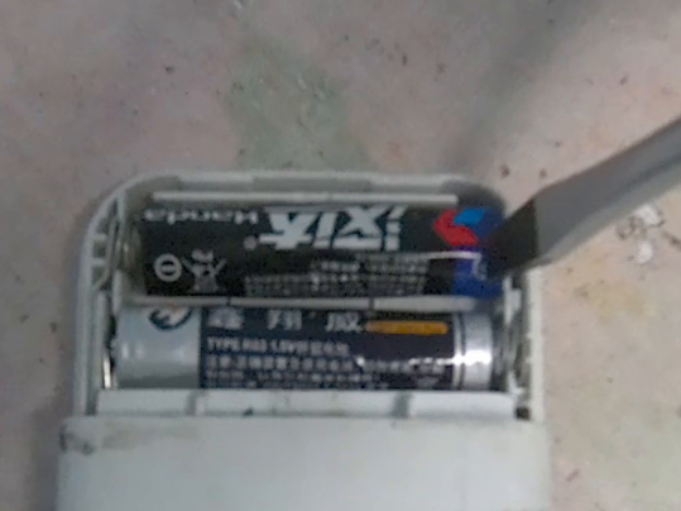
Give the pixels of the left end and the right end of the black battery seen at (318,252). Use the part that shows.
(135,249) and (501,255)
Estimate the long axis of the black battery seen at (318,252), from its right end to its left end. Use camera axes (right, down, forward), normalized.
[-1.00, -0.02, -0.04]
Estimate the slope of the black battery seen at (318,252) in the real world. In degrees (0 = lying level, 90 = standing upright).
1°
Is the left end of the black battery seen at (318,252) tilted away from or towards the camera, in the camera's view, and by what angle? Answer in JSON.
{"direction": "towards", "degrees": 1}
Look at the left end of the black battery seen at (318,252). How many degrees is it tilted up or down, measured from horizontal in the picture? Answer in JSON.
{"direction": "up", "degrees": 1}
